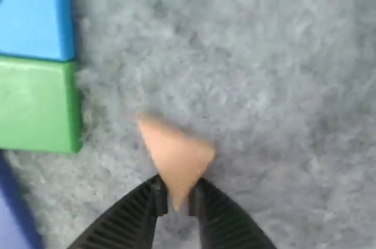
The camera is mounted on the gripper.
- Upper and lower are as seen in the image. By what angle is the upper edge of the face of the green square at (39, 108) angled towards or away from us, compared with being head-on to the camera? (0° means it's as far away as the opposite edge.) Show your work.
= Normal (right, down, forward): [0.01, 0.37, -0.93]
Result: 21 degrees towards us
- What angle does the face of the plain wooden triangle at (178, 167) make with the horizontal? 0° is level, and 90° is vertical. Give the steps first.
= Normal (right, down, forward): [-0.04, 0.38, -0.93]
Up: [-0.02, 0.37, -0.93]
Result: 2 degrees
